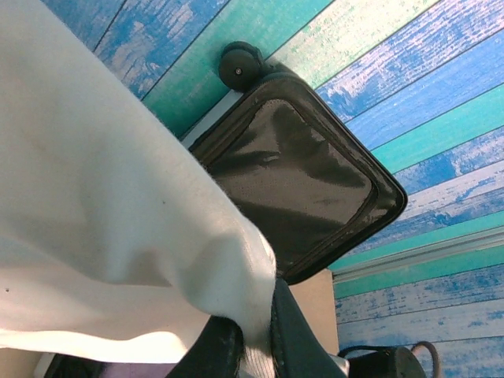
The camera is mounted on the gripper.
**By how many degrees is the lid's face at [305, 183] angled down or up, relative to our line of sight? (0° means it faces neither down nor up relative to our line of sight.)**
down by 33 degrees

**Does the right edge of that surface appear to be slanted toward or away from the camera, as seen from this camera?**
away

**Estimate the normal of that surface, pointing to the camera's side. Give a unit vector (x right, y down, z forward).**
[0.14, 0.53, -0.83]

